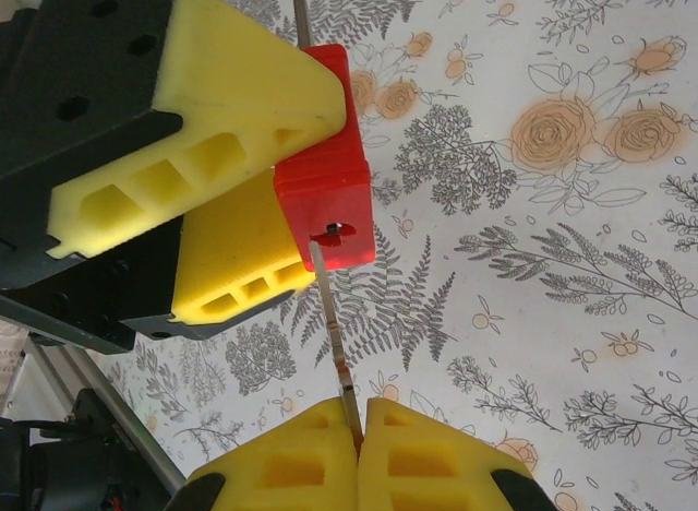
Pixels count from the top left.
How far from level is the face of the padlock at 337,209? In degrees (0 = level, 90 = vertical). 83°.
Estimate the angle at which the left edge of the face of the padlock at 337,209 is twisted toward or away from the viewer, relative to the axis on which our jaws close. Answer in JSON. {"direction": "toward", "degrees": 6}
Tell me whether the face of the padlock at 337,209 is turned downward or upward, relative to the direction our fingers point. Down.
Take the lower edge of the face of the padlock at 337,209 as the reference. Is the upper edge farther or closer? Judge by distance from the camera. Closer.
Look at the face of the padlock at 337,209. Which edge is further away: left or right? Right.
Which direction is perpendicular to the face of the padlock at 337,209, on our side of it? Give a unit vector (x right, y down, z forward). [0.12, 0.86, -0.49]
